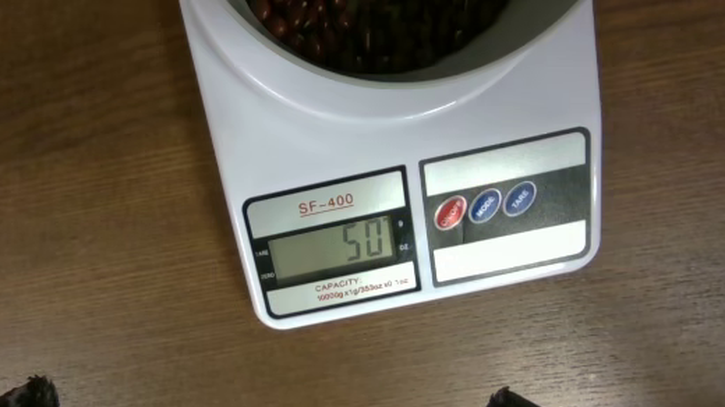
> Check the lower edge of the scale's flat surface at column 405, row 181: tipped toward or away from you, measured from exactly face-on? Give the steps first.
Normal (right, down, forward): (0.17, 0.18, -0.97)
Result: away
